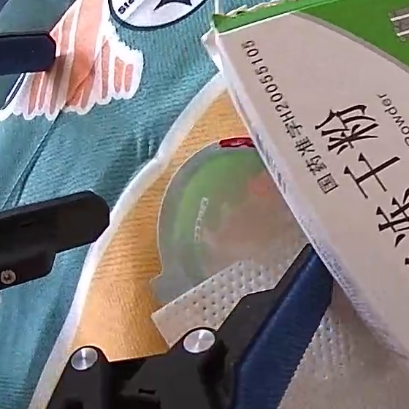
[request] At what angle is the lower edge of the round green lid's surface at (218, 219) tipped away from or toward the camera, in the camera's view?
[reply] 5 deg toward
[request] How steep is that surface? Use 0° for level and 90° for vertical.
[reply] 7 deg
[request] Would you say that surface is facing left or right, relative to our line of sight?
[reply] left
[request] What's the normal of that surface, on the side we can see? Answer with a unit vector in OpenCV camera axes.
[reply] (-0.28, -0.12, -0.95)
